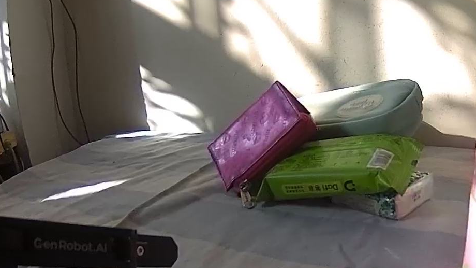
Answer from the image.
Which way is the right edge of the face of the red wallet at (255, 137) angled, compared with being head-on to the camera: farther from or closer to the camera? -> Closer to the camera
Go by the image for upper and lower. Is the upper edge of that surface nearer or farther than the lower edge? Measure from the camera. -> Farther
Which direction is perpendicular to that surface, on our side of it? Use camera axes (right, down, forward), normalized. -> x=-0.64, y=-0.39, z=-0.67
